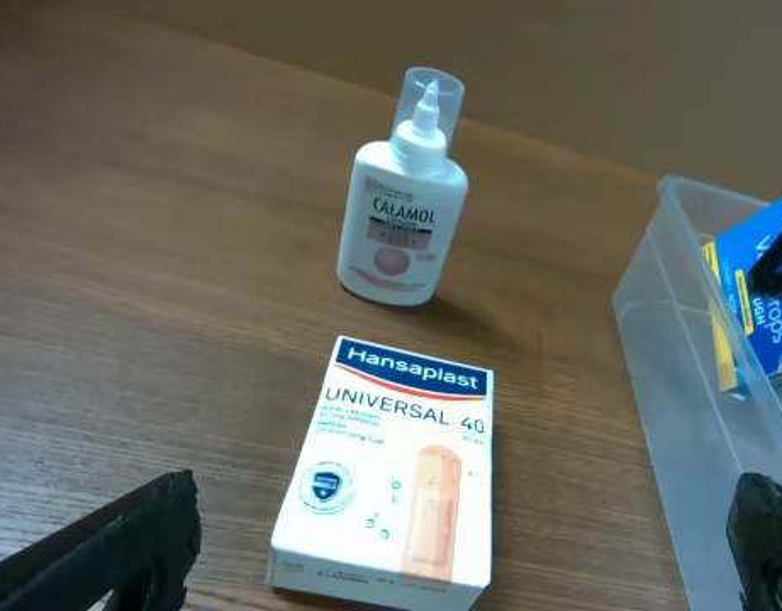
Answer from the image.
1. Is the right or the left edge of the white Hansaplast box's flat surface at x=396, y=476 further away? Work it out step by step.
Normal (right, down, forward): [0.17, -0.69, -0.70]
Result: right
